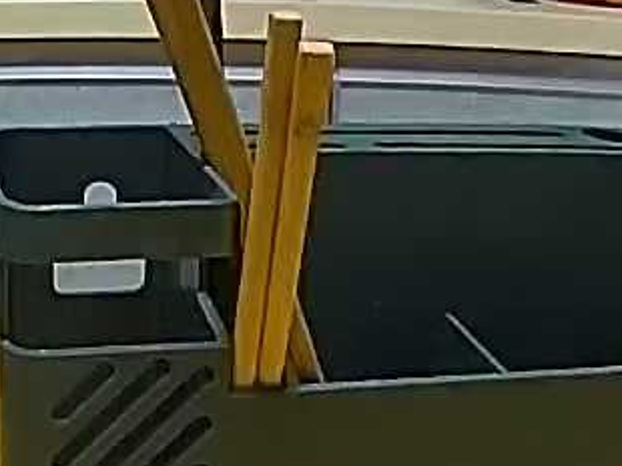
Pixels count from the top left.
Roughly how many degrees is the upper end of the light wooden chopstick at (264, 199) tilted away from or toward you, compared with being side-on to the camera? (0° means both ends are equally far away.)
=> 33 degrees toward
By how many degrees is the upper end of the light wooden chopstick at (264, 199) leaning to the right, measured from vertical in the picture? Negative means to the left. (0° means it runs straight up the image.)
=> 7
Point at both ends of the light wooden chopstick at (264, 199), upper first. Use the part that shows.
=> (286, 12) and (238, 387)
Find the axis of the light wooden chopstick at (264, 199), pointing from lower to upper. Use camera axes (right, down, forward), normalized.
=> [0.14, -0.82, -0.55]
